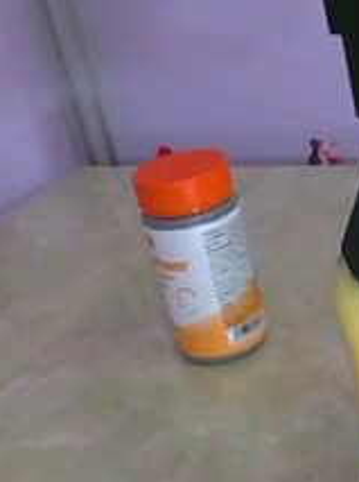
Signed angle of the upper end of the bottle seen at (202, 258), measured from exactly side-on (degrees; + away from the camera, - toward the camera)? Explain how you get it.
Ends: upper (172, 152); lower (231, 359)
Axis, lower to upper (right, down, forward): [-0.25, -0.90, -0.34]
Result: -22
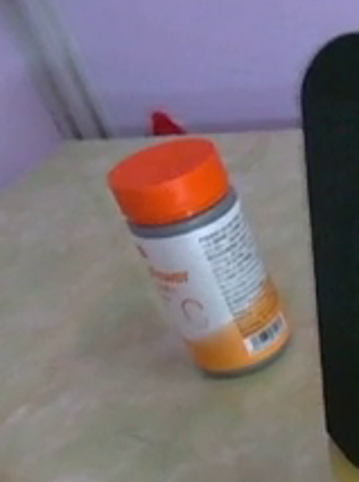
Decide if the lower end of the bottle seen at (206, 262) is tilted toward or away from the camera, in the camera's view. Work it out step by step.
Ends: lower (253, 369); upper (156, 145)
Axis, upper to lower (right, down, forward): [0.35, 0.86, 0.38]
Result: away from the camera
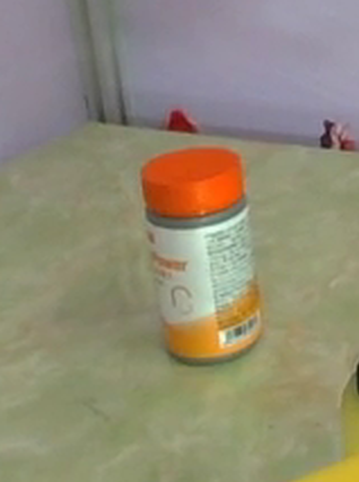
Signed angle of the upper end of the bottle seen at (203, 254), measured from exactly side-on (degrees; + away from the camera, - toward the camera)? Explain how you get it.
Ends: upper (192, 148); lower (214, 362)
Axis, lower to upper (right, down, forward): [-0.11, -0.91, -0.40]
Result: -25
